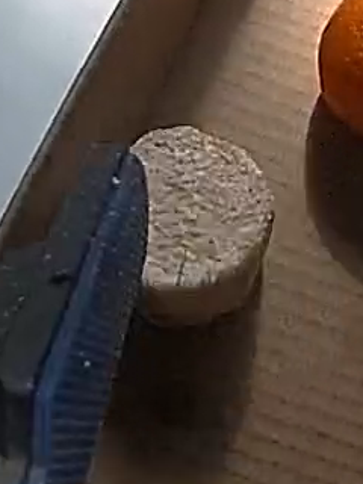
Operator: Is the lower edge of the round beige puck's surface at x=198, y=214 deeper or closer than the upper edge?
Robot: Closer.
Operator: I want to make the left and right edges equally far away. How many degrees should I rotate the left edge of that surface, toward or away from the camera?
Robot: Turn it away from the camera by 6 deg.
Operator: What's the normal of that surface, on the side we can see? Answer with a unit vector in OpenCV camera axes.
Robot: (0.08, -0.36, -0.93)
